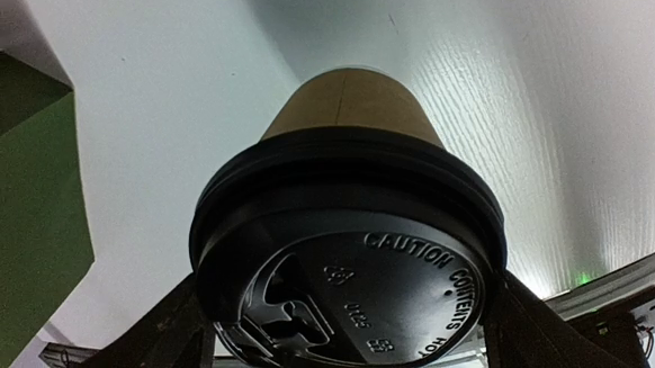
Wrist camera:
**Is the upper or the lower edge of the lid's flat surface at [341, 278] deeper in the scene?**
The lower edge

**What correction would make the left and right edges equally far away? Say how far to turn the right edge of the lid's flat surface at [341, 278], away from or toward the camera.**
Turn it 1 degree away from the camera

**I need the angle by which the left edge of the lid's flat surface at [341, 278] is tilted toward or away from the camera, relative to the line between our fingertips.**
0 degrees

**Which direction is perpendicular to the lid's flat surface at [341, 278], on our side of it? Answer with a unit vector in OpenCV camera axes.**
(-0.05, 0.49, -0.87)

